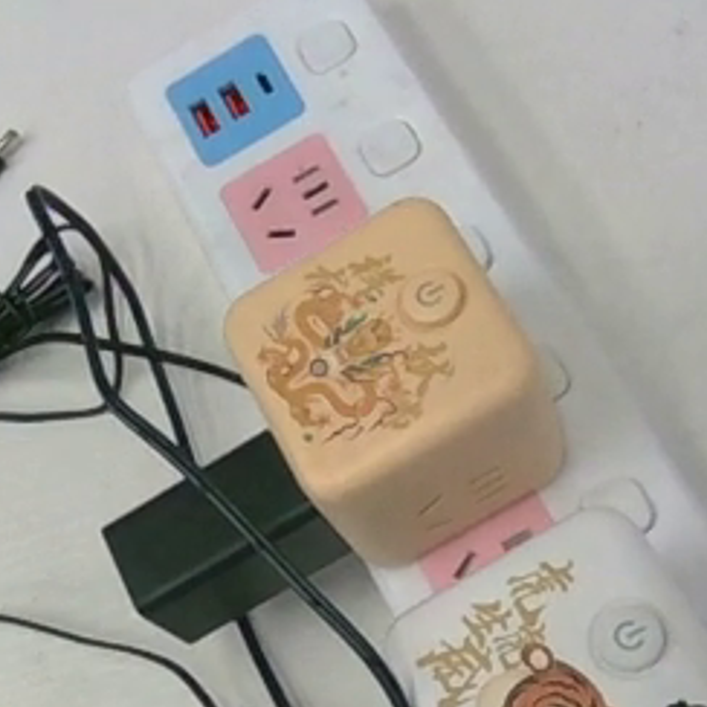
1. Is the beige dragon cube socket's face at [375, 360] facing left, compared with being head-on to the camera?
Yes
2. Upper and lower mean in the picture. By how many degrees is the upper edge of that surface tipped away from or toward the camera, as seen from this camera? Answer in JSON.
{"direction": "away", "degrees": 24}
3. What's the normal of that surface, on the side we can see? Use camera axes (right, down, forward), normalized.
(-0.23, -0.40, -0.89)
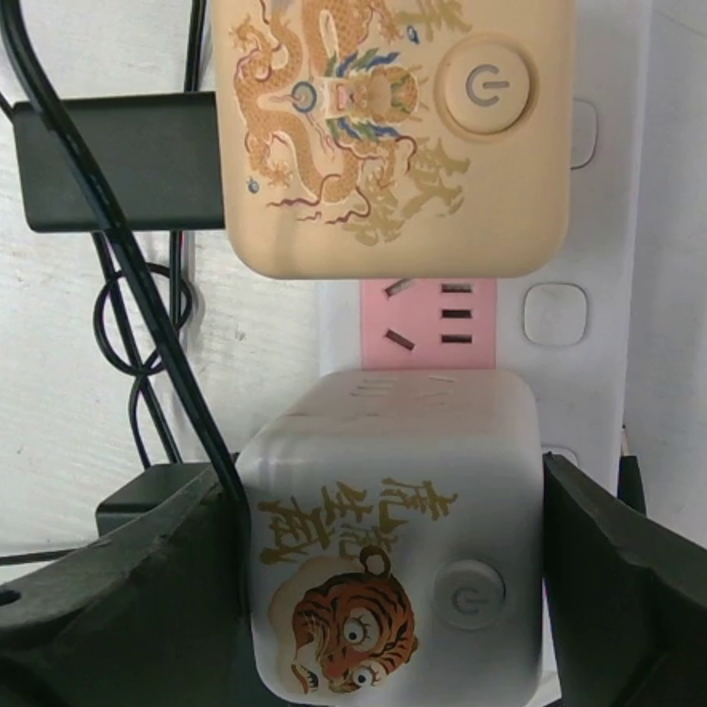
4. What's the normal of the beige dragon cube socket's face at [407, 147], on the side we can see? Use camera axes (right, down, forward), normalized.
(-0.13, 0.26, -0.96)
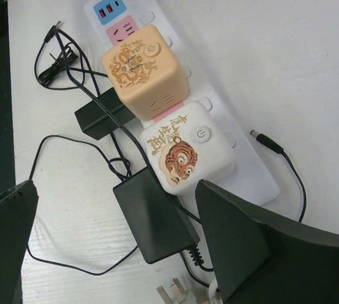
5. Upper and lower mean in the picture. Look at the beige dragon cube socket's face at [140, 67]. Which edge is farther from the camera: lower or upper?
The upper edge
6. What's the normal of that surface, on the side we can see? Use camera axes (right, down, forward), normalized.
(-0.22, -0.21, -0.95)
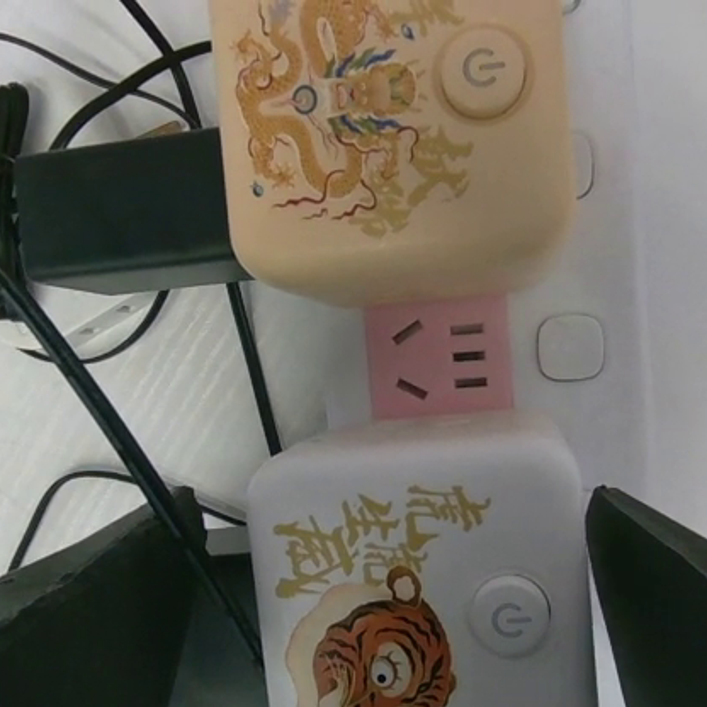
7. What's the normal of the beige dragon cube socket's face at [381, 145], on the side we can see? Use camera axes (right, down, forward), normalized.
(-0.19, 0.04, -0.98)
